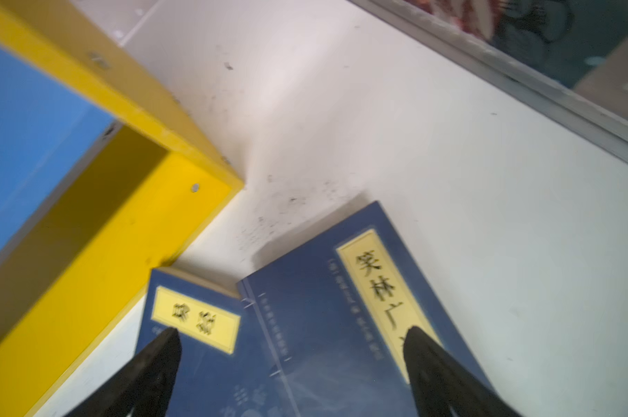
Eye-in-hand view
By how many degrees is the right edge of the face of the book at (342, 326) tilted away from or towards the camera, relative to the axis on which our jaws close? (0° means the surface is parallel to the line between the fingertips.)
Towards the camera by 17°.
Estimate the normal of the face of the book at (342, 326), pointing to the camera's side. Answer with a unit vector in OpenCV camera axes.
x=-0.20, y=-0.18, z=-0.96
